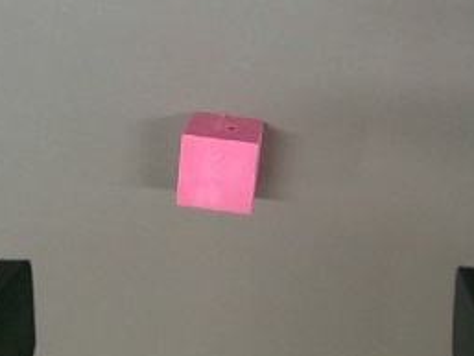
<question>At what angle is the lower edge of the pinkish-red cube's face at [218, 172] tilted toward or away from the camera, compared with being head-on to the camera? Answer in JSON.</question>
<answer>{"direction": "away", "degrees": 21}</answer>
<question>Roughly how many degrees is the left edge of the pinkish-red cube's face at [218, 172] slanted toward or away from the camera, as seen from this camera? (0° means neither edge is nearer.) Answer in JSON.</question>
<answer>{"direction": "away", "degrees": 8}</answer>
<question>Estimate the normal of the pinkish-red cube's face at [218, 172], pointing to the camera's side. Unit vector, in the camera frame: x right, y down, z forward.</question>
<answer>(-0.10, 0.36, -0.93)</answer>
